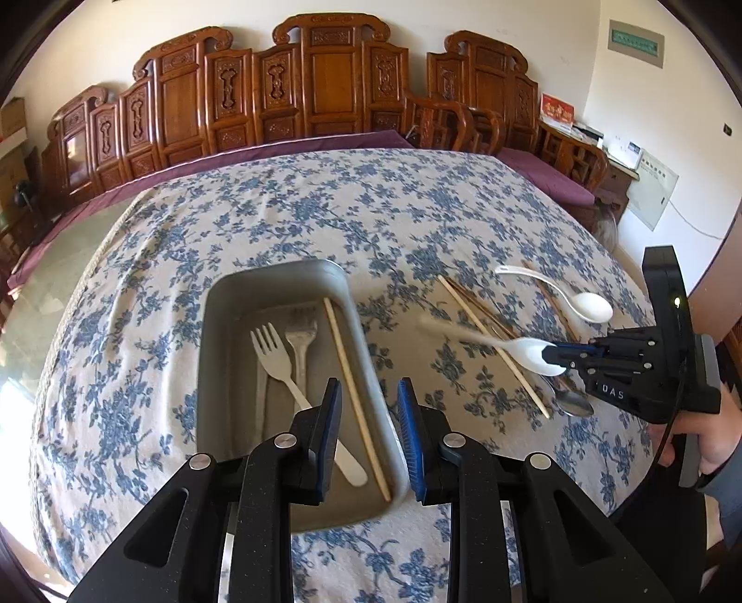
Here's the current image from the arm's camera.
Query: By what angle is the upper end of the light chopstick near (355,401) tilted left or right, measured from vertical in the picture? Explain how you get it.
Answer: Ends: upper (326,297); lower (388,502)
Result: left by 17 degrees
